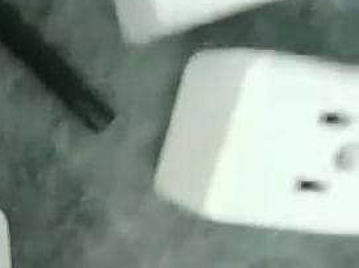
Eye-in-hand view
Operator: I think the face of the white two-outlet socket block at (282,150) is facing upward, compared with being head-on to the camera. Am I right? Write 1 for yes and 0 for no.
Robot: 0
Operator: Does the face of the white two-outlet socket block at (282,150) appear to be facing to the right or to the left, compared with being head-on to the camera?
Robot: Right
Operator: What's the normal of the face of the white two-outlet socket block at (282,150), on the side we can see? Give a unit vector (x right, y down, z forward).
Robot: (0.47, 0.18, -0.87)
